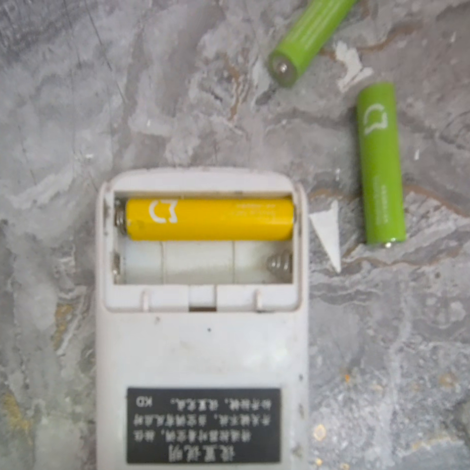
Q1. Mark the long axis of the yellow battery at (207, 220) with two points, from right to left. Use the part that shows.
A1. (293, 221) and (122, 219)

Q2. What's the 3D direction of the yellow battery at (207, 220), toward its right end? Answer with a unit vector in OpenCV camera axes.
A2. x=1.00, y=0.02, z=0.09

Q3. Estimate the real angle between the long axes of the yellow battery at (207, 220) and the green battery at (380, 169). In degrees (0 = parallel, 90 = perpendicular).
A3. 85°

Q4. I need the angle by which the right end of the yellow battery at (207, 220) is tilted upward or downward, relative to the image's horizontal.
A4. 0°

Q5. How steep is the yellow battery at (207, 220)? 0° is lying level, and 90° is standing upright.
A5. 6°

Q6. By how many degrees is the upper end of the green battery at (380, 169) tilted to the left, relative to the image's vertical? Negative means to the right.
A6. 3

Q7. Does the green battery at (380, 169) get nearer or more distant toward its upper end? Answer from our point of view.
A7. More distant

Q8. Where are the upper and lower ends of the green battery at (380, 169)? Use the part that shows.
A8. (376, 83) and (384, 246)

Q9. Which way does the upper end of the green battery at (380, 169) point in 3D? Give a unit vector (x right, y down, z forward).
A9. x=-0.08, y=-0.98, z=0.16

